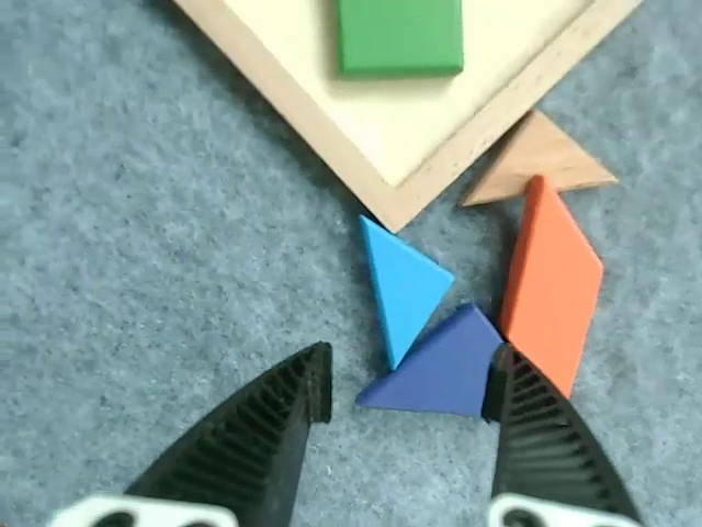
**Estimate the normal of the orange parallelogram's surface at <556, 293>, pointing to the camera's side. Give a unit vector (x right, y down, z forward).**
x=0.09, y=0.22, z=-0.97

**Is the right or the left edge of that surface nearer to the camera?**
Left.

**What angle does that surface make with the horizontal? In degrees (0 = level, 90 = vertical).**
6°.

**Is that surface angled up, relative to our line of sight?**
No.

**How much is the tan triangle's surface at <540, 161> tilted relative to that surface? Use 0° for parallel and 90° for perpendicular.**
4°.

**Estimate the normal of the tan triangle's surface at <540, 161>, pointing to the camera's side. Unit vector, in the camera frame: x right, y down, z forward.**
x=0.04, y=0.17, z=-0.98

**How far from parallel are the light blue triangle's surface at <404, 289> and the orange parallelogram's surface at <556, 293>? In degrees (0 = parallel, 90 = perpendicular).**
7°.

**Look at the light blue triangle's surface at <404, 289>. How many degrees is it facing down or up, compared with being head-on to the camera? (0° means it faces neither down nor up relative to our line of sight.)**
10° down.

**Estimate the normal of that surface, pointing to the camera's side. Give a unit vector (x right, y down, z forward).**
x=0.05, y=0.11, z=-0.99

